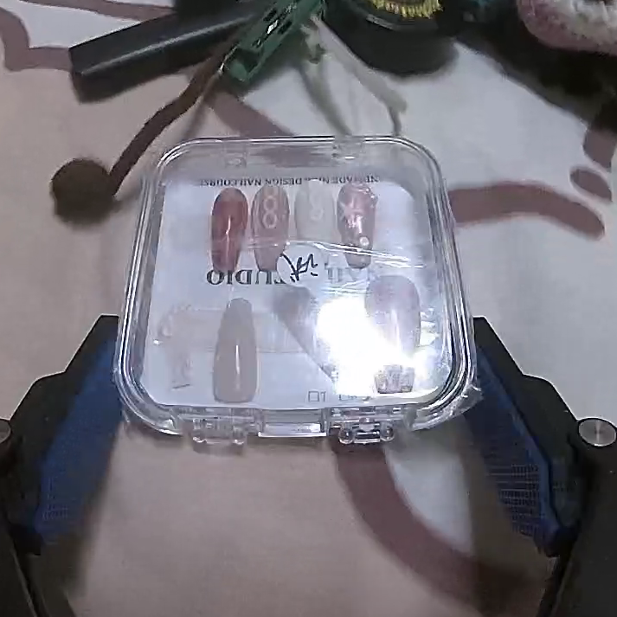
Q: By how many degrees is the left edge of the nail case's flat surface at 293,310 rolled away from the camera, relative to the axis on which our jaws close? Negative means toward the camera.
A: 1
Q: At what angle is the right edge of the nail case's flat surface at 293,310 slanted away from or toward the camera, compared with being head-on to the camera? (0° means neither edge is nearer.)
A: 1° toward
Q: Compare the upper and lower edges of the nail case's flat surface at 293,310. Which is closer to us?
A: lower
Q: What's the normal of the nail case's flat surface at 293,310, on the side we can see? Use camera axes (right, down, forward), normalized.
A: x=0.00, y=-0.34, z=-0.94
